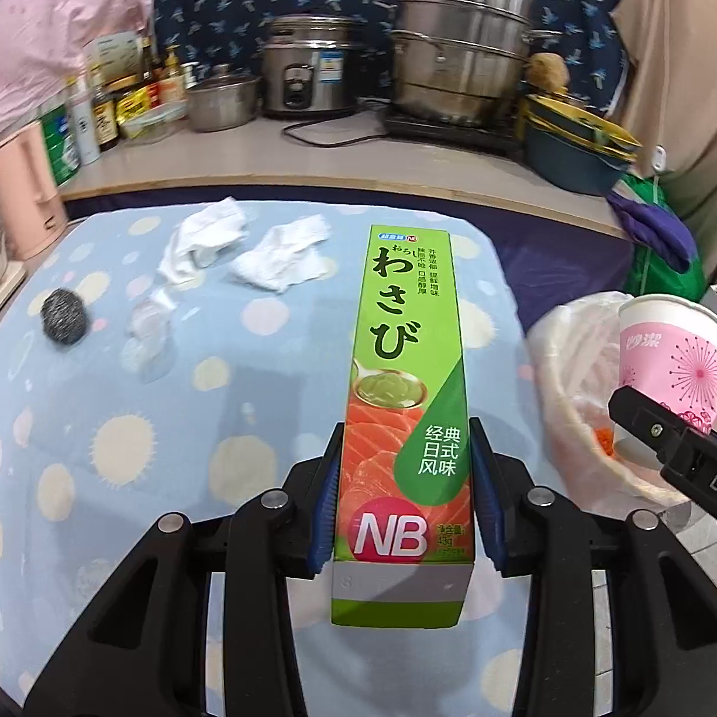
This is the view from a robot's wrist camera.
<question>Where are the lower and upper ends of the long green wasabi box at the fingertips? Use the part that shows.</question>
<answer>column 407, row 630 and column 406, row 223</answer>
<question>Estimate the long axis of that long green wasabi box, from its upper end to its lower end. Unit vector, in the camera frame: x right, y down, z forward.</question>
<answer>x=-0.08, y=0.83, z=-0.55</answer>
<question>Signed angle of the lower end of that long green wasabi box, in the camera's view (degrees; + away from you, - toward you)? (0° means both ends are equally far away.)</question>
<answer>-32</answer>
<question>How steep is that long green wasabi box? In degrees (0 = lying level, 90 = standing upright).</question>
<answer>5°.</answer>
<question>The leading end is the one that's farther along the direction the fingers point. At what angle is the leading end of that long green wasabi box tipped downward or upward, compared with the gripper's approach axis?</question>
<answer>37° upward.</answer>
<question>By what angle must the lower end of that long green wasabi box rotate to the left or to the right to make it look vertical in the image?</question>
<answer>0°.</answer>
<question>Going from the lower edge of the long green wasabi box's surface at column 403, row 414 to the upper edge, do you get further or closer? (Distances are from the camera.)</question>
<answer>Further.</answer>
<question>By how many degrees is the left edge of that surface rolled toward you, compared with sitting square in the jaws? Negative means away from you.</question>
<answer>5</answer>
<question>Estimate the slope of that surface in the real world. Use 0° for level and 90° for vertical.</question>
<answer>5°.</answer>
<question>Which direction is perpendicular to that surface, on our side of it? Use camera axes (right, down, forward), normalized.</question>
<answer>x=0.00, y=-0.56, z=-0.83</answer>
